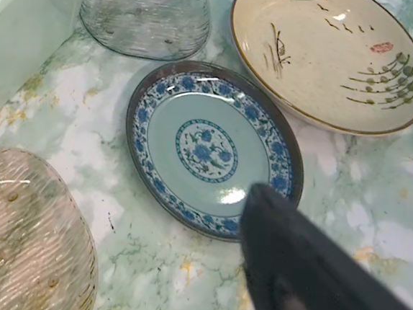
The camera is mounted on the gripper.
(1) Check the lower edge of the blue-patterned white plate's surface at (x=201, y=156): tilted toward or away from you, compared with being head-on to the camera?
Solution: toward
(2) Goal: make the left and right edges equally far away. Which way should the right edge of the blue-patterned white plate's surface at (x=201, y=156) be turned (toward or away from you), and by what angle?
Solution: turn it toward me by 19°
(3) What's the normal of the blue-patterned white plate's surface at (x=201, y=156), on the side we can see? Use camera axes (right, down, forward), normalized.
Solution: x=0.30, y=-0.41, z=-0.86
